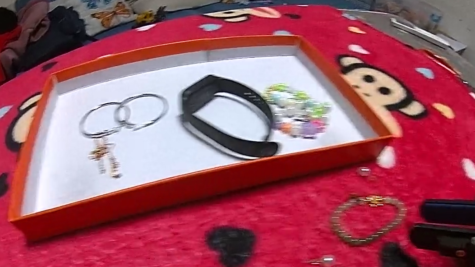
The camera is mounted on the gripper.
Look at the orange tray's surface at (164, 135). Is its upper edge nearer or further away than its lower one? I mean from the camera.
Further away
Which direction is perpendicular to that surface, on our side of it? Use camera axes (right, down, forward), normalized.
(0.06, -0.73, -0.68)
